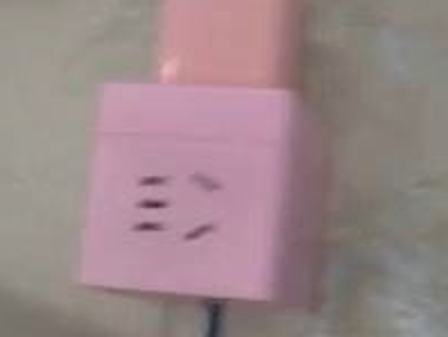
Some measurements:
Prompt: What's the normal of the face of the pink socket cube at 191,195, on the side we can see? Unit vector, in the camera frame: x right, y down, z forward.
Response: x=-0.27, y=-0.21, z=-0.94

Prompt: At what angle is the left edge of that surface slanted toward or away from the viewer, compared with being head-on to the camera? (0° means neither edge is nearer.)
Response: Away from the viewer by 18°.

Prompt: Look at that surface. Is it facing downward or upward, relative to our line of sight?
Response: Upward.

